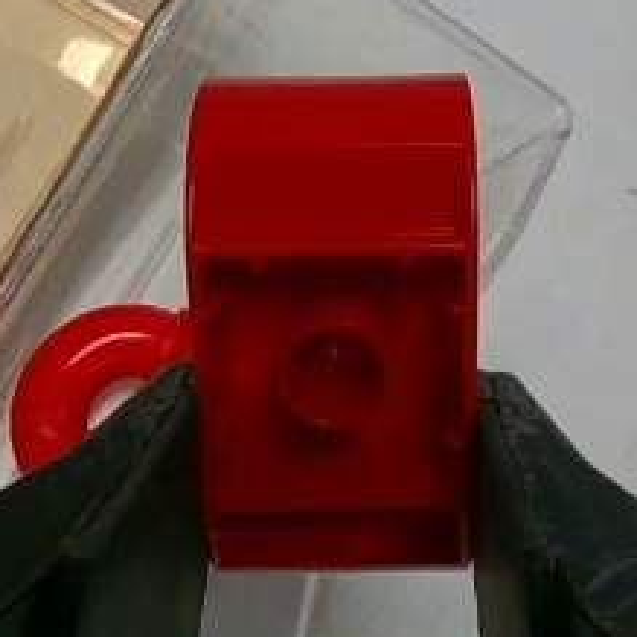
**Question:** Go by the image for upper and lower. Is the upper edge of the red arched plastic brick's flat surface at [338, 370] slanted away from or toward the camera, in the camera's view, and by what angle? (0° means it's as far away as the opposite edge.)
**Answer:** Toward by 18 deg.

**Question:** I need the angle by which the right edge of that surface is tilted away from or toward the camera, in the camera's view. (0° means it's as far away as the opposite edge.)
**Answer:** Toward by 1 deg.

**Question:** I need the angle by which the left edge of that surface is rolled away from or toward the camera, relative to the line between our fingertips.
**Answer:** Toward by 1 deg.

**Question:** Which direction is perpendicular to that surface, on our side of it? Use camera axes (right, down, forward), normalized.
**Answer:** x=-0.04, y=0.27, z=-0.96

